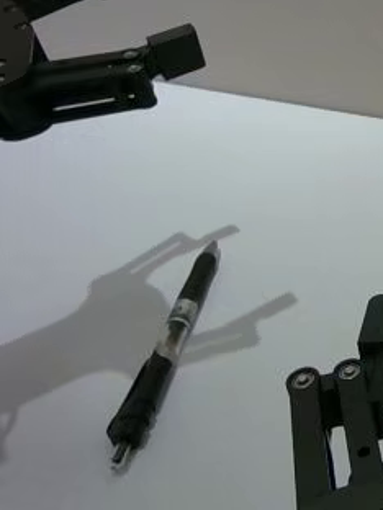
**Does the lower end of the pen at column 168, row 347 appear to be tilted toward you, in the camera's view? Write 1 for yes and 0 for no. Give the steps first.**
Ends: lower column 111, row 467; upper column 217, row 243
Axis, upper to lower (right, down, forward): x=-0.27, y=0.61, z=-0.75
Result: 1

